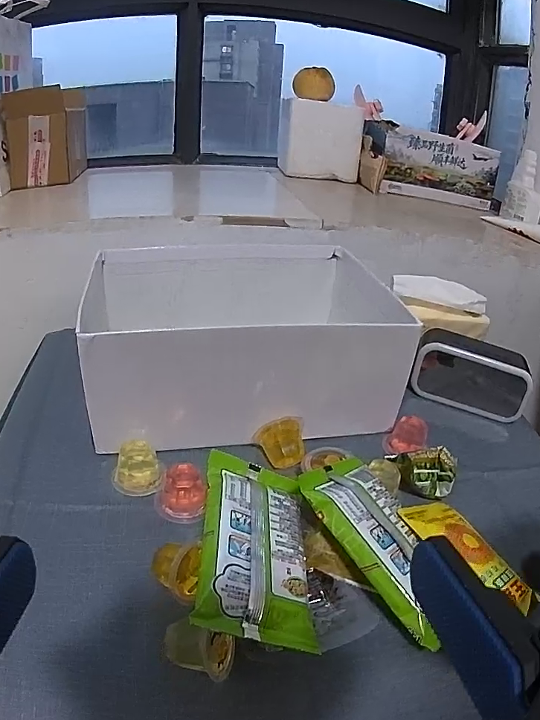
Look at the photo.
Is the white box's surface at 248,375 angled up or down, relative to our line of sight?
down
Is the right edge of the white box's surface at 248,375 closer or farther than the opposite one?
farther
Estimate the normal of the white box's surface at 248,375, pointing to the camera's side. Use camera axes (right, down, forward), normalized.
x=0.23, y=0.53, z=-0.81
